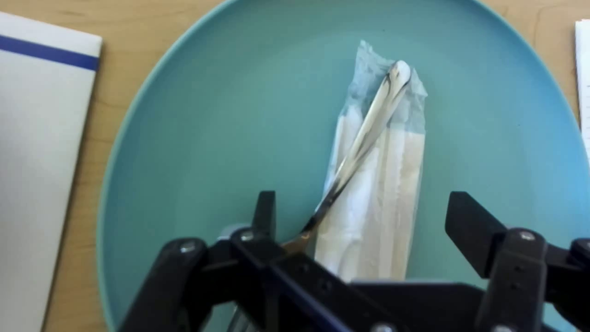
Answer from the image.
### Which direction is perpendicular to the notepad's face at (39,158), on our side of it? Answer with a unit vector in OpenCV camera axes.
(0.24, -0.04, -0.97)

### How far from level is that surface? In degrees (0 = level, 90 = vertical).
1°

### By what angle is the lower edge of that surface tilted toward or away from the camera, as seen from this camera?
toward the camera by 4°

